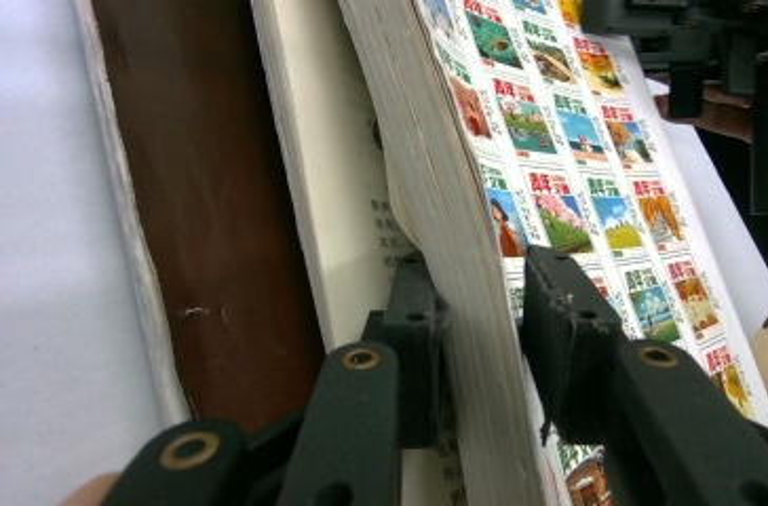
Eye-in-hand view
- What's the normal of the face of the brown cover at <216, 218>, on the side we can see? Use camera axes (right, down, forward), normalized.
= x=0.58, y=-0.35, z=-0.73
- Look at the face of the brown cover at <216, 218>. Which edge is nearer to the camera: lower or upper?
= lower
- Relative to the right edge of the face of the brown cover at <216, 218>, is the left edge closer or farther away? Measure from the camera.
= closer
